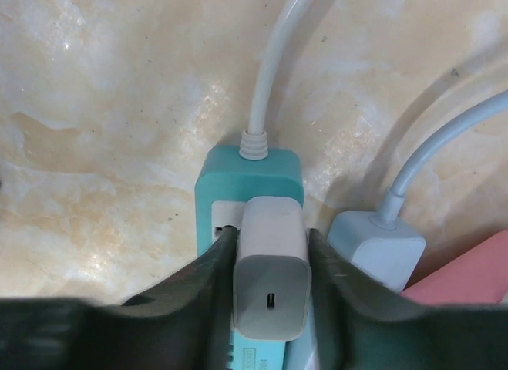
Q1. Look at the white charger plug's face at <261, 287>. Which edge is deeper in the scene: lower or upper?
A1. Lower

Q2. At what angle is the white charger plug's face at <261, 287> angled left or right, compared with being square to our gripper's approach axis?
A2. 0°

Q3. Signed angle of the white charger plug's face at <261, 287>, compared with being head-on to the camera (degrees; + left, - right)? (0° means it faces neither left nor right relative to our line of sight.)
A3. 4

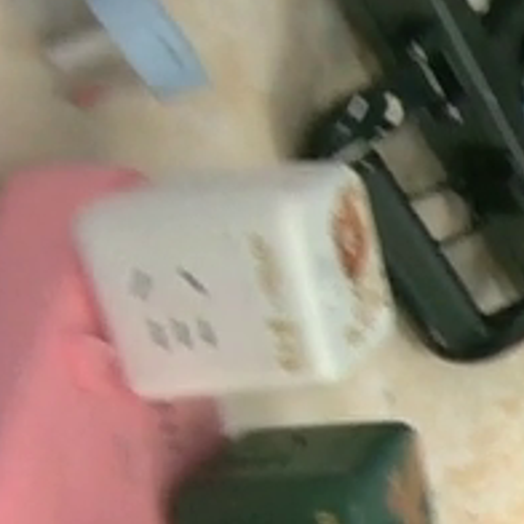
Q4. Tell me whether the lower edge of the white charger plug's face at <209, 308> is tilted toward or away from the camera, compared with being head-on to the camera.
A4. Away

